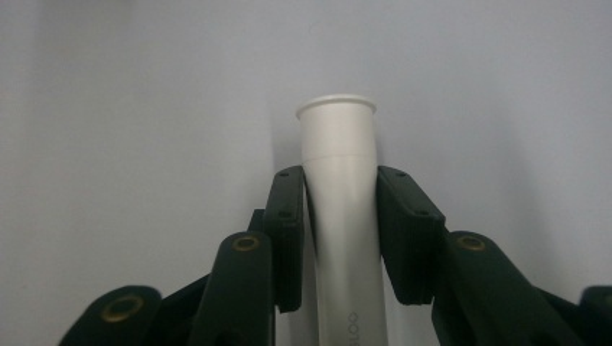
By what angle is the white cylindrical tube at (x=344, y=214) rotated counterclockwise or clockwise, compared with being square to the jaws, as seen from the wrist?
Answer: 4° counterclockwise
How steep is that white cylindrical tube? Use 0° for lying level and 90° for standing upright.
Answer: 6°
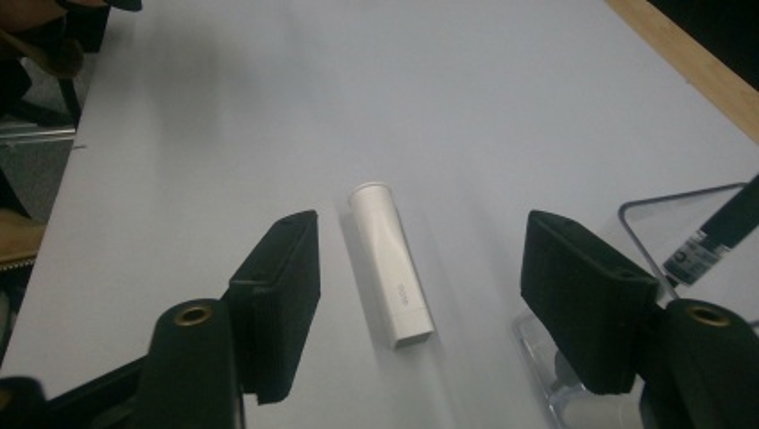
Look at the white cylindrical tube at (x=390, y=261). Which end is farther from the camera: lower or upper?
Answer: Upper
